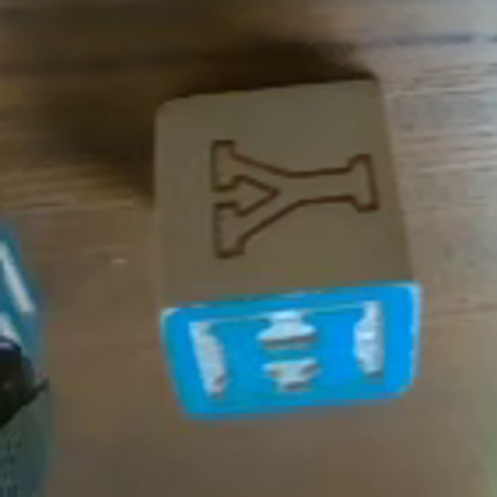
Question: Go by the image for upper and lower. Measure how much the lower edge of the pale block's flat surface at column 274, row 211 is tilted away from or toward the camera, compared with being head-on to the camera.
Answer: Toward by 41°

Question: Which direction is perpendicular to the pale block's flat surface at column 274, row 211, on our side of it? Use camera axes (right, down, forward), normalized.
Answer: [-0.10, -0.62, -0.77]

